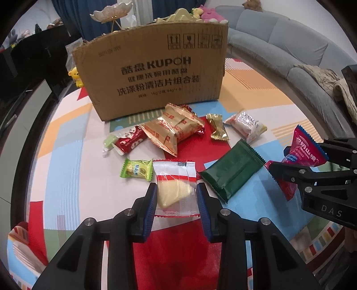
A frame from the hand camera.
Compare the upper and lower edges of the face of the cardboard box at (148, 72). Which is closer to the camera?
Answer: Upper
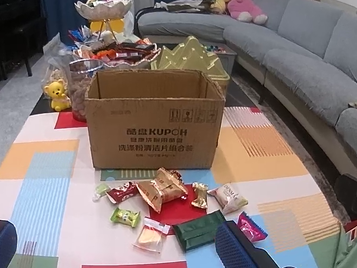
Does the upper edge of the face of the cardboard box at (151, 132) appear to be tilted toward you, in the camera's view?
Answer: Yes
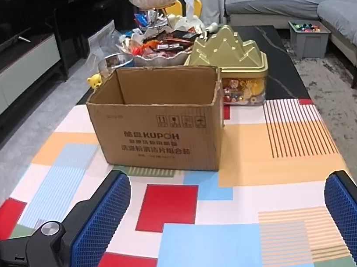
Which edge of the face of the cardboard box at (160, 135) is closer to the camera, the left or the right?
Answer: Right
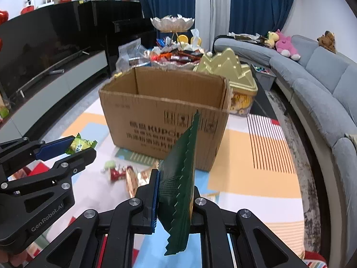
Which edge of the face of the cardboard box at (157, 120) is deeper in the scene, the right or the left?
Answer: Left
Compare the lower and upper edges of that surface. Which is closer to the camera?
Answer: Upper
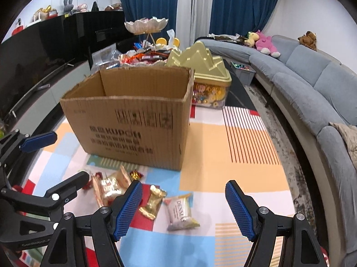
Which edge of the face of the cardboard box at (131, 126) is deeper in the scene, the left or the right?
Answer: Left
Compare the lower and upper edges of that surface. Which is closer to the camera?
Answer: Upper
